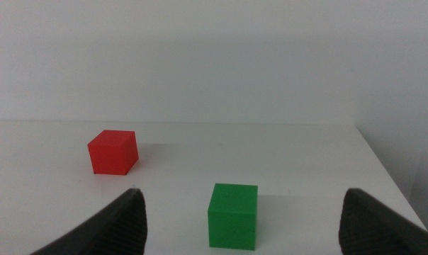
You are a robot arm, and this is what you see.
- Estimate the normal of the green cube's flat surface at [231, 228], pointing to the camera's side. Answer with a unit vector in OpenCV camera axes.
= [-0.18, 0.42, -0.89]
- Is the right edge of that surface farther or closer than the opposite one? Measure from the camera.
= Closer
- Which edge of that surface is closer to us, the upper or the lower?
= Upper
